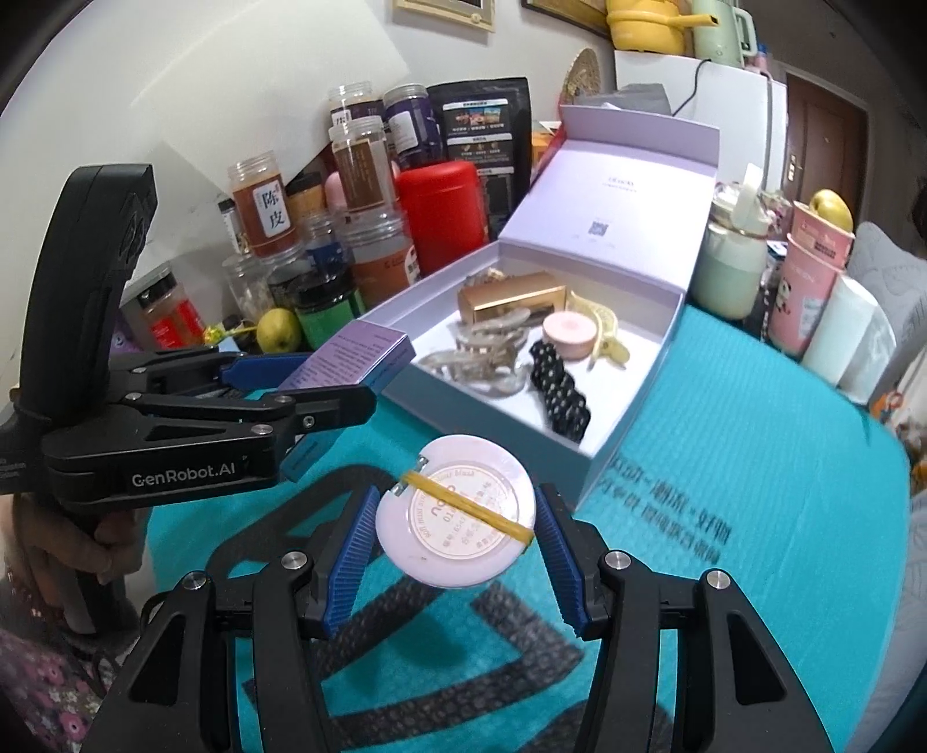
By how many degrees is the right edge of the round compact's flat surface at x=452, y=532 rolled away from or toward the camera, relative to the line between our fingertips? 5° toward
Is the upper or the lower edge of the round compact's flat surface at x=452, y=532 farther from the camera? upper
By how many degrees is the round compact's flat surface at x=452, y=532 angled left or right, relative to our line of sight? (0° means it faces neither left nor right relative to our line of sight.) 5° left
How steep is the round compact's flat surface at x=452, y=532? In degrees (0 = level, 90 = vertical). 6°
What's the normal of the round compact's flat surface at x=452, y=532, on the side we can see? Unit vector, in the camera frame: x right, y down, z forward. [-0.06, -0.66, -0.75]
